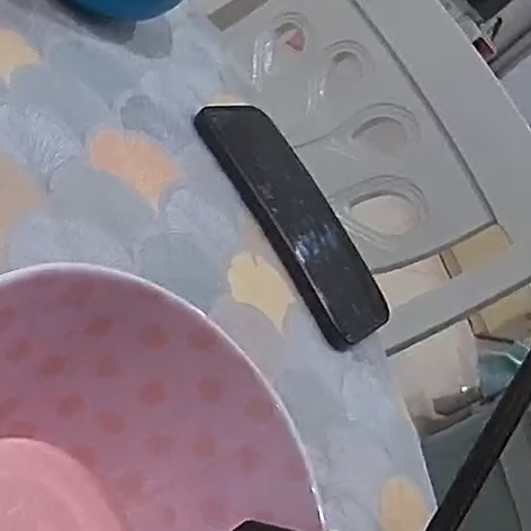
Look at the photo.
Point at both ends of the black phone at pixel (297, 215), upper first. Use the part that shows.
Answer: (218, 98) and (366, 338)
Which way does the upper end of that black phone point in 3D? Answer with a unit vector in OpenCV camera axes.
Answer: x=-0.51, y=-0.85, z=0.15
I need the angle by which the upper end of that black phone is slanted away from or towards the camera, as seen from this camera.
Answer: away by 11°
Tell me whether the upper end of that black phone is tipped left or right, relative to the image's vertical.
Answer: left
